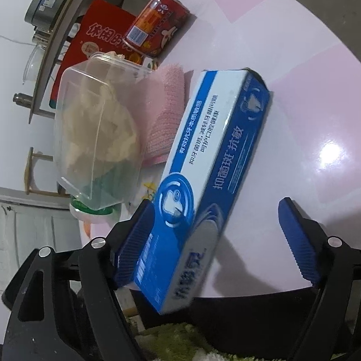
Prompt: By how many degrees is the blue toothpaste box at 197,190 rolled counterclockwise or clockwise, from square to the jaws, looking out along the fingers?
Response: 20° clockwise.

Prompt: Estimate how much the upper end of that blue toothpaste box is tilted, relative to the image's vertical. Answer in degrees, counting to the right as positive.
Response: 19

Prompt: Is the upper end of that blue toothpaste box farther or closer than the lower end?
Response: Closer.

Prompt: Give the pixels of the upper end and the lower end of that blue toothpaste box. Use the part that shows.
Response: 242,66 and 154,312

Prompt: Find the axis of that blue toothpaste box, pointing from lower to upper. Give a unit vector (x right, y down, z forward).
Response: x=0.32, y=-0.93, z=-0.19

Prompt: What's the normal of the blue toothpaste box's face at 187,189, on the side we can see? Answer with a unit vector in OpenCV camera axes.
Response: x=-0.73, y=-0.11, z=-0.68

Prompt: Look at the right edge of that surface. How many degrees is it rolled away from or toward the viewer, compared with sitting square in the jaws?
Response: 37° toward the viewer.

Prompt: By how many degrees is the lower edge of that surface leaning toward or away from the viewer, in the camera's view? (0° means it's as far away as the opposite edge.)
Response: 6° toward the viewer.

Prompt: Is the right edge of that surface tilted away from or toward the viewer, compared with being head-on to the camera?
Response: Toward the viewer.

